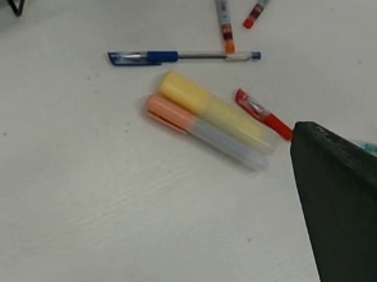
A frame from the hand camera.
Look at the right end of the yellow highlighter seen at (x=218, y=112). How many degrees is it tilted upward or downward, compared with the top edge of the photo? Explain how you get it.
Ends: right (x=274, y=146); left (x=163, y=79)
Result: 31° down
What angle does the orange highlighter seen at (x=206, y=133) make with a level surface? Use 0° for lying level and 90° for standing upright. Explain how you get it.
Ends: right (x=266, y=165); left (x=147, y=101)
Axis, left to right (right, down, forward): x=0.87, y=0.47, z=0.13
Up: x=0.23, y=-0.28, z=-0.93
Result: 3°
